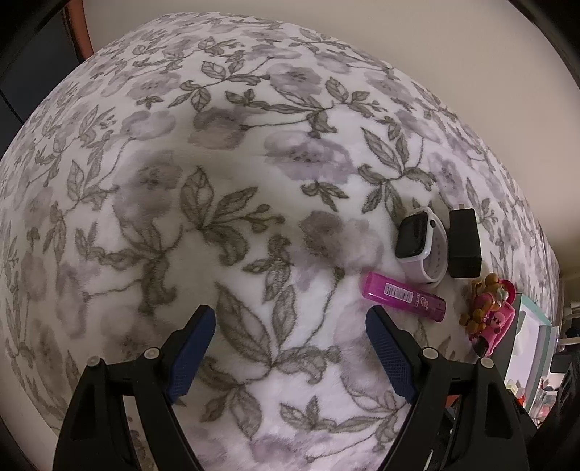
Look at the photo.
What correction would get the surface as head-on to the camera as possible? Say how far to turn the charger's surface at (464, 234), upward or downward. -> turn it down by 35 degrees
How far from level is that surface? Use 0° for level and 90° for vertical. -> 52 degrees
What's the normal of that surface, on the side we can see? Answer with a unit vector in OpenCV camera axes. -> [-0.59, -0.56, -0.58]
